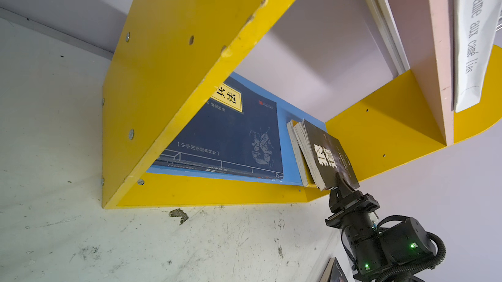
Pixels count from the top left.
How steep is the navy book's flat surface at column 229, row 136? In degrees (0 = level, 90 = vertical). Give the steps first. Normal (right, down, forward): [0.65, -0.35, -0.68]
Up: [0.63, -0.47, -0.62]
Result: 8°
